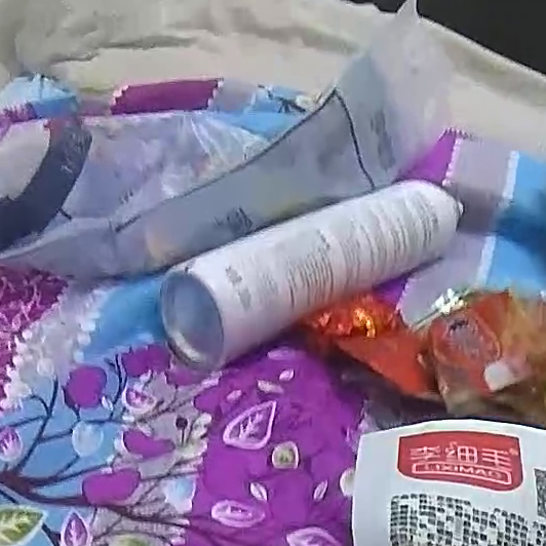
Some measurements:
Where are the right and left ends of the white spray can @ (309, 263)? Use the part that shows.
(459, 203) and (165, 336)
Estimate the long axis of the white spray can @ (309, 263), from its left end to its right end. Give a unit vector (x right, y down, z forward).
[0.72, -0.31, 0.62]
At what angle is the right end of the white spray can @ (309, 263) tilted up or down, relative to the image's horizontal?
24 degrees up
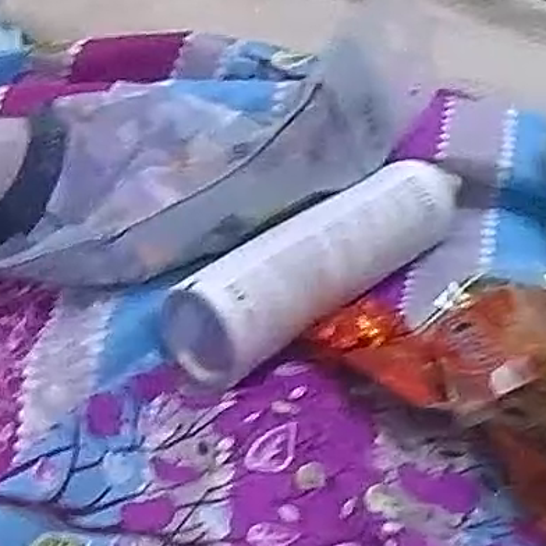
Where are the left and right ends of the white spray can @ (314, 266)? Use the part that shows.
(174, 362) and (460, 177)
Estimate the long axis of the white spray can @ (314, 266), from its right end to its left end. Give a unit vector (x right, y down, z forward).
[-0.67, 0.40, -0.63]
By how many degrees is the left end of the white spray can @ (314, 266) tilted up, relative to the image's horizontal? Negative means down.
-33
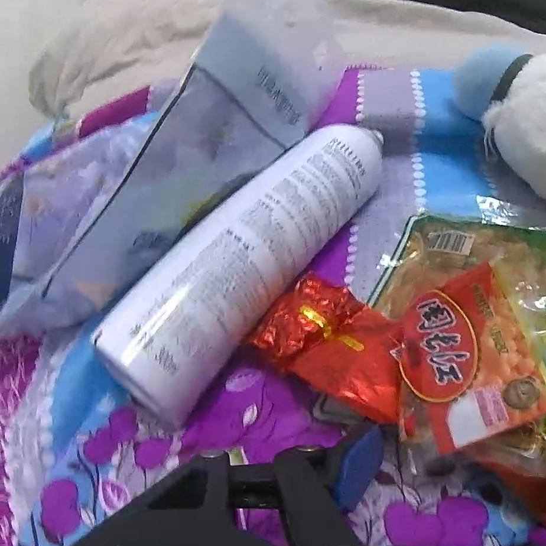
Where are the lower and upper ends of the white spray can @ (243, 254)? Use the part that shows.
(129, 393) and (377, 132)
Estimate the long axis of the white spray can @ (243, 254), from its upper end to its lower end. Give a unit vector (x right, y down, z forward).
[-0.59, 0.64, -0.49]
